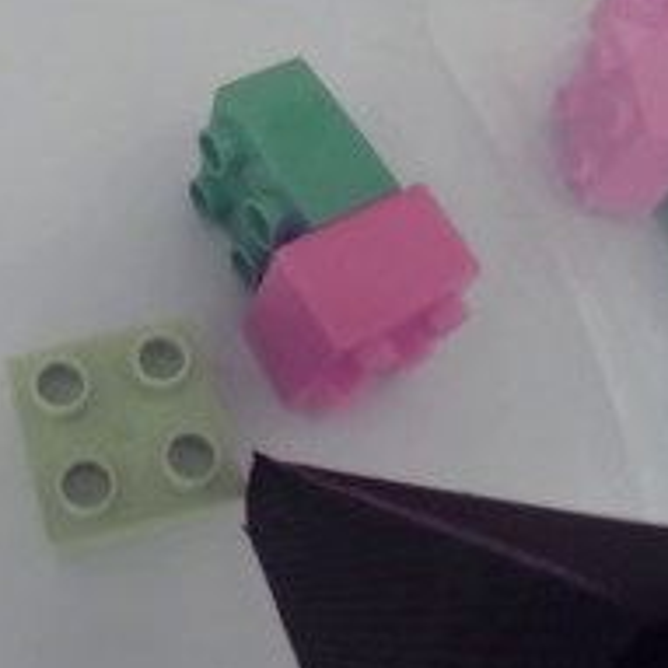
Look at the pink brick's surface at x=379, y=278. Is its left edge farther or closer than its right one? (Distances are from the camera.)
Closer.

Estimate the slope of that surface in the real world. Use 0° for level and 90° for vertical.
2 degrees.

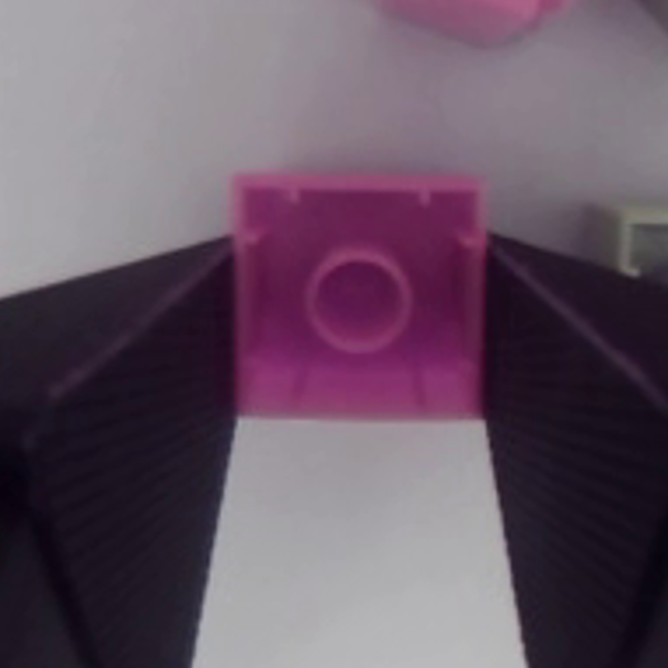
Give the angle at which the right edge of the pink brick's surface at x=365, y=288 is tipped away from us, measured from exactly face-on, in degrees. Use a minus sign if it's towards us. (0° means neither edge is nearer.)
-2

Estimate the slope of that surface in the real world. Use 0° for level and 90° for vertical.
2 degrees.

